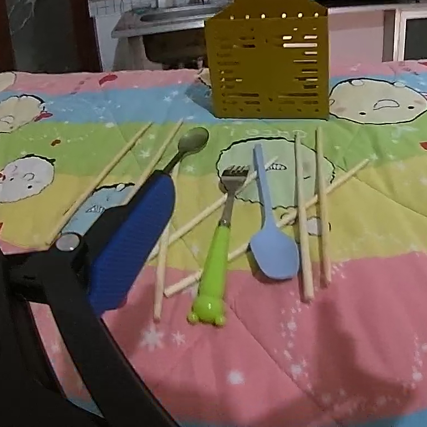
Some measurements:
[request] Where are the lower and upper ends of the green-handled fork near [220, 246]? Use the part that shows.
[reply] [205, 327] and [237, 164]
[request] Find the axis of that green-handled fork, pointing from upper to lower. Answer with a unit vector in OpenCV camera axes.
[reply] [-0.18, 0.65, -0.74]
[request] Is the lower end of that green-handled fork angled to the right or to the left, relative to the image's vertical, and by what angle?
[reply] left by 11 degrees
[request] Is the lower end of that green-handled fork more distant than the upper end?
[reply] no
